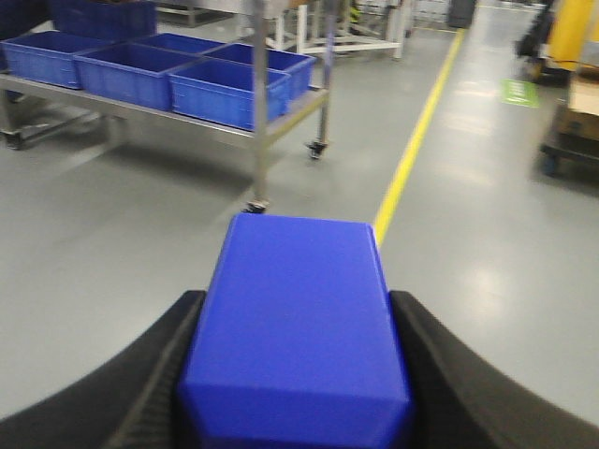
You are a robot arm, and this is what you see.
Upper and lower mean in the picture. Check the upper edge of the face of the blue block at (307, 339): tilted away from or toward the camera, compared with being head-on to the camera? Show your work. Normal (right, down, forward): (0.01, -0.91, -0.40)
Result: away
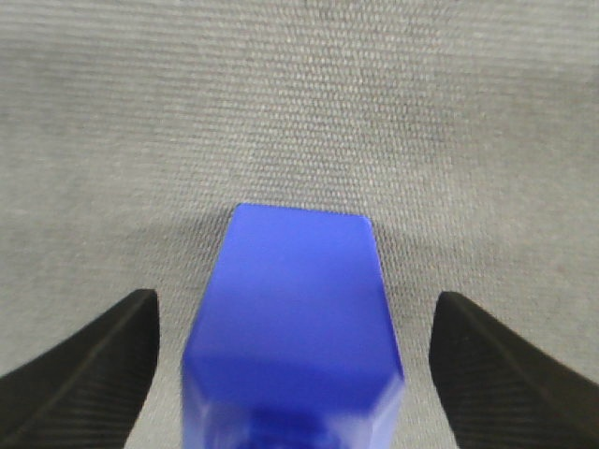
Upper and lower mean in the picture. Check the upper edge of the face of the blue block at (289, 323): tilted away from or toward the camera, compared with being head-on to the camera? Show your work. Normal (right, down, forward): (0.08, -0.84, -0.54)
Result: away
